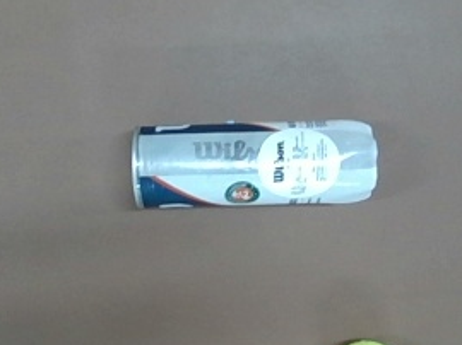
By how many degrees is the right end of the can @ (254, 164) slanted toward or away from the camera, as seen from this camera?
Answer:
away by 3 degrees
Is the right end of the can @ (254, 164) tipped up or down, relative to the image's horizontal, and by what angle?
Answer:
up by 3 degrees
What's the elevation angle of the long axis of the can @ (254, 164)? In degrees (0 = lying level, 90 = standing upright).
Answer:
1 degree
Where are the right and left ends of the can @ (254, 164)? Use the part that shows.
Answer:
(377, 158) and (132, 171)
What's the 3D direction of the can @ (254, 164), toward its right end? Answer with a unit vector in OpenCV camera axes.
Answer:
[1.00, -0.06, 0.02]
